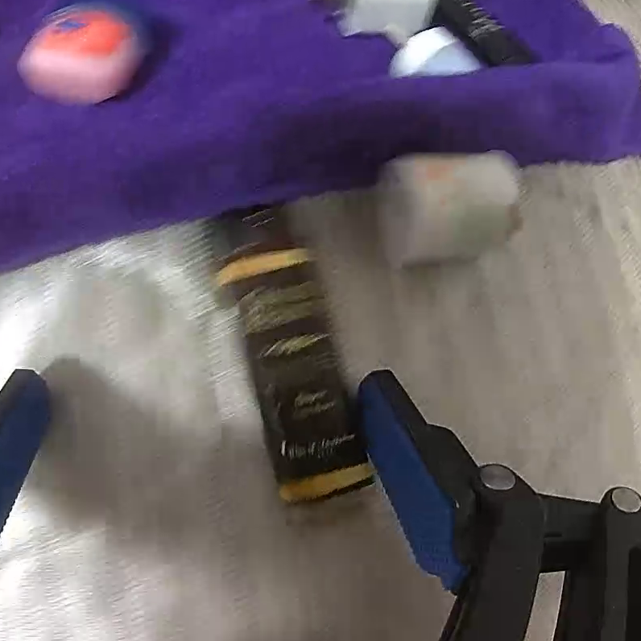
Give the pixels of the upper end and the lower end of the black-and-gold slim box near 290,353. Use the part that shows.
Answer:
249,207 and 328,499
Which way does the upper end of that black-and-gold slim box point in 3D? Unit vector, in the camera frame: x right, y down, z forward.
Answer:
[-0.29, -0.92, 0.26]
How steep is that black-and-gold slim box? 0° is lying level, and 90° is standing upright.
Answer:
2°
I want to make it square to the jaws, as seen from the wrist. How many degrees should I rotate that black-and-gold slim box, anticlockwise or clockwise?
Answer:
turn it clockwise by 16°
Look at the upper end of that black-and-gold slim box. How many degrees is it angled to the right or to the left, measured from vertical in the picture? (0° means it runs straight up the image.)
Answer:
left by 15°
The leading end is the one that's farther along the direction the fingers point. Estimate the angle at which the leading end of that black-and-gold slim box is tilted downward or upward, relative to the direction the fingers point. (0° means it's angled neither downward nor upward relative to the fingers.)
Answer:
up by 47°
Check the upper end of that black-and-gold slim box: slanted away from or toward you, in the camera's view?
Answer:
away
